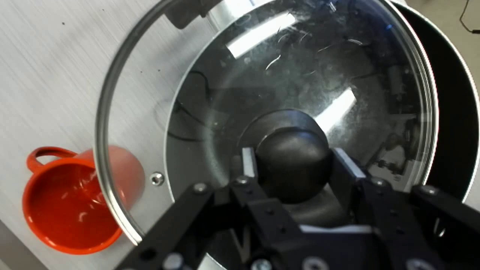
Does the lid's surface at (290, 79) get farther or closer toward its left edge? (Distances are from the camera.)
Closer

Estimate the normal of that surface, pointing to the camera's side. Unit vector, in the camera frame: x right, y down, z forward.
[0.08, 0.20, -0.98]

